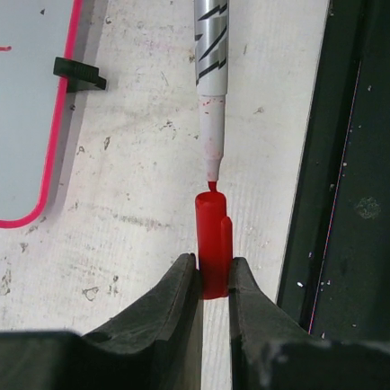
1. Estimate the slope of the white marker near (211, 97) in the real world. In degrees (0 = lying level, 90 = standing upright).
32 degrees.
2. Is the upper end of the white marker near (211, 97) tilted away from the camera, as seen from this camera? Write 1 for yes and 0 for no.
0
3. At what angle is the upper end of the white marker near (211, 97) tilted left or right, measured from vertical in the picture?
Left by 1 degree.
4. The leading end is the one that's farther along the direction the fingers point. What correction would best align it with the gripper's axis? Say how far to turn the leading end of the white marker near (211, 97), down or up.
Turn it down by 69 degrees.
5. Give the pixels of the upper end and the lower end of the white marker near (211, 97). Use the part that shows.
(210, 0) and (212, 182)
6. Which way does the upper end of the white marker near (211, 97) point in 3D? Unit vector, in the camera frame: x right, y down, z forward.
(-0.03, -0.90, -0.44)
